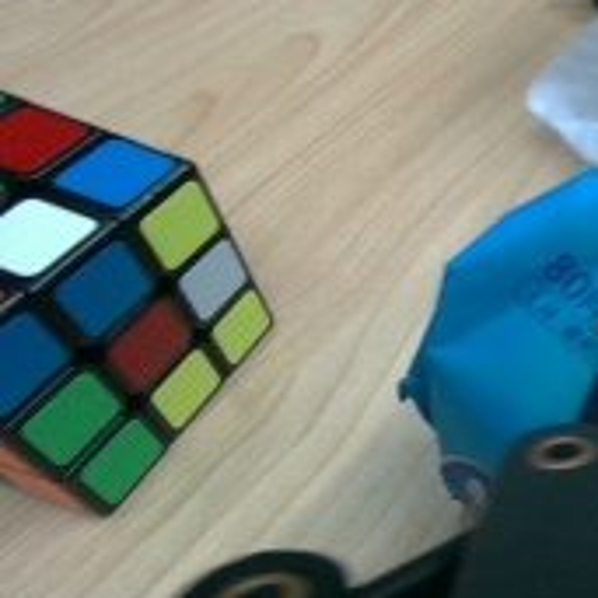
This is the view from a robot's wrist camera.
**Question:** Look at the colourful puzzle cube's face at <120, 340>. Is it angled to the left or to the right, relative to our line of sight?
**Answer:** right

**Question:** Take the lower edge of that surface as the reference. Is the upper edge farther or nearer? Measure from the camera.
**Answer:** nearer

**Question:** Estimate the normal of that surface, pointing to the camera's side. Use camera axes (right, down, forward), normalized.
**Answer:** x=0.79, y=0.32, z=-0.53

